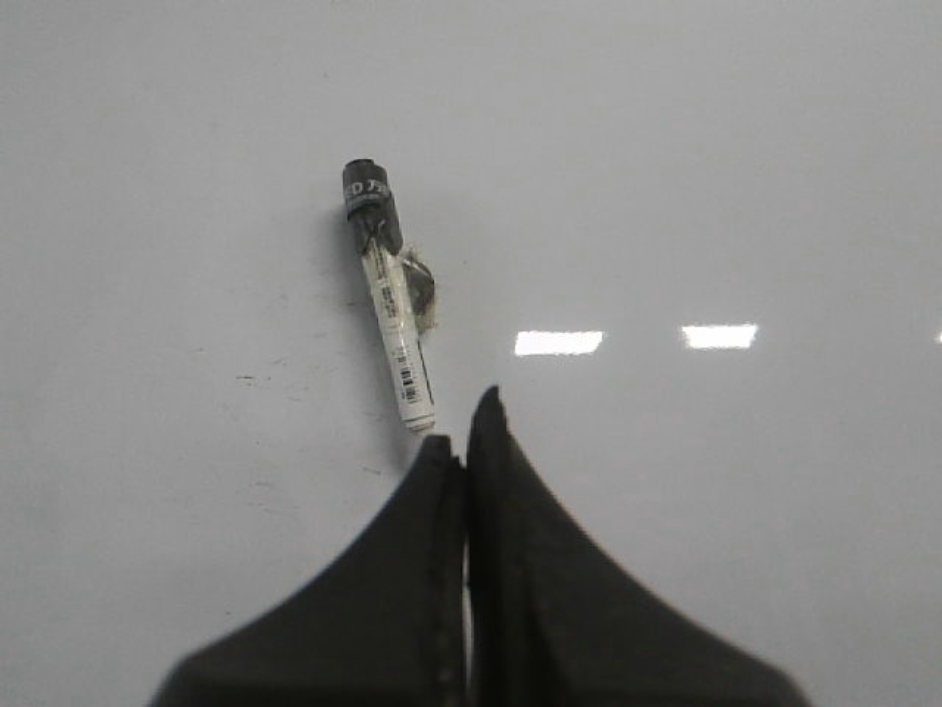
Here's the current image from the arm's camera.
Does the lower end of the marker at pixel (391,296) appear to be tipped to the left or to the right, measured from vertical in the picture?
to the right

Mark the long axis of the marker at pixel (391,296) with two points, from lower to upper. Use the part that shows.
(420,430) and (360,159)

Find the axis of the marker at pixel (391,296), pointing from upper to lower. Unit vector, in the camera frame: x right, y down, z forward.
(0.21, 0.98, 0.05)

